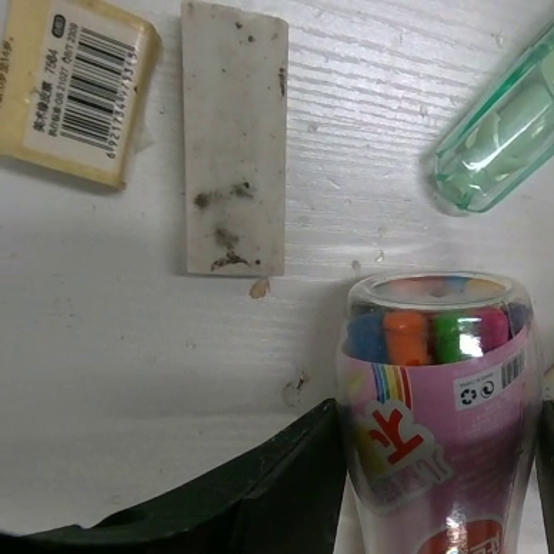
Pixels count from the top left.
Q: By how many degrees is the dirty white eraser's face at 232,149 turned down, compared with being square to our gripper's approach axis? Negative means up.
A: -36
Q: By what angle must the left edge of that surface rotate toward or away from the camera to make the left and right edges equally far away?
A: Turn it 1 deg away from the camera
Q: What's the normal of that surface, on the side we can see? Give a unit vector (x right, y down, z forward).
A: [0.09, 0.12, -0.99]
